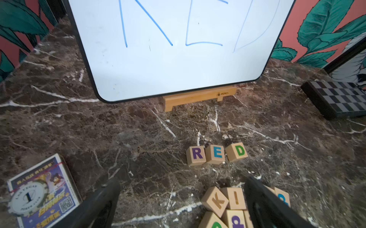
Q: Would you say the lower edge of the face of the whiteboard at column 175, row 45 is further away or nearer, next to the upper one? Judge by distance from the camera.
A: further away
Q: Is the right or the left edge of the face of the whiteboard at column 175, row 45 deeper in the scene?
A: right
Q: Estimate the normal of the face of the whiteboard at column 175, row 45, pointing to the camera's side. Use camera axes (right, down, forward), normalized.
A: (0.41, 0.58, -0.70)
